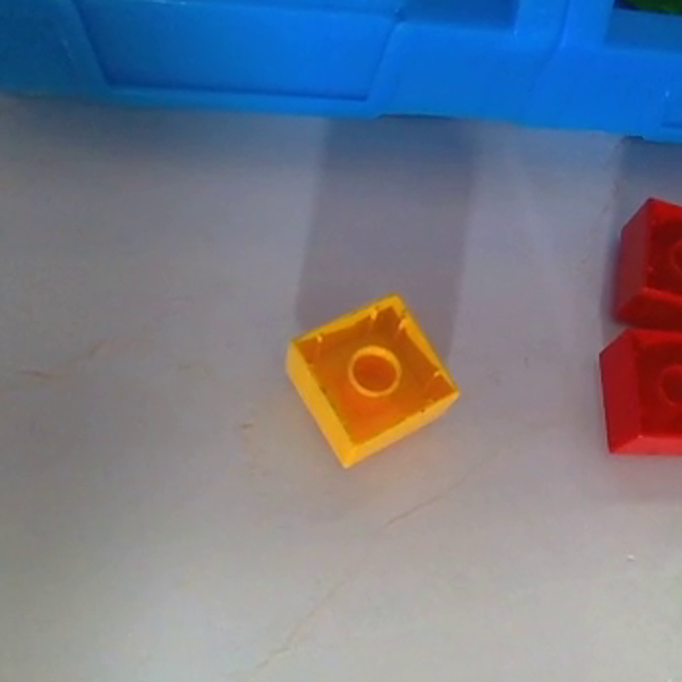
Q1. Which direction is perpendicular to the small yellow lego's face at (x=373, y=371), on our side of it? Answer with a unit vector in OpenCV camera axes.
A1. x=0.05, y=-0.34, z=-0.94

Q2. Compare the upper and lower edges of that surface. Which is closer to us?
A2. the lower edge

